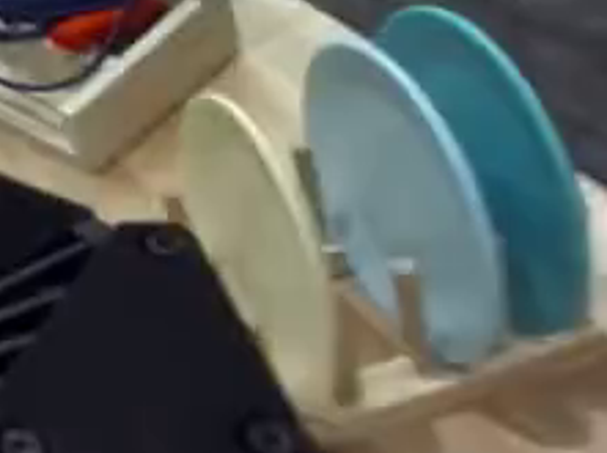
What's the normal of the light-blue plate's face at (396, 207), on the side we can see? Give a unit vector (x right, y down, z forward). [-0.89, 0.26, -0.37]
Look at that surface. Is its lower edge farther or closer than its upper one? farther
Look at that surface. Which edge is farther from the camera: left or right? left
